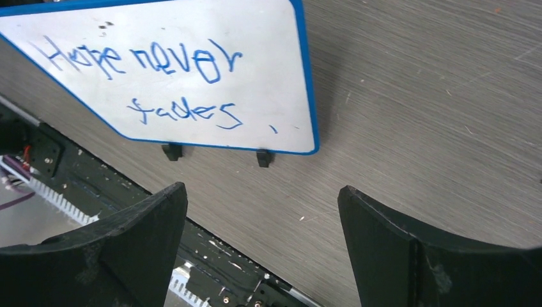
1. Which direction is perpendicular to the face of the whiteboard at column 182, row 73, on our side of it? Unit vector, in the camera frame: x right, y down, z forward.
x=-0.21, y=0.86, z=-0.46
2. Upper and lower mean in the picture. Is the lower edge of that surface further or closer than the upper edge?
further
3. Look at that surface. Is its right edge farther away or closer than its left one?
closer
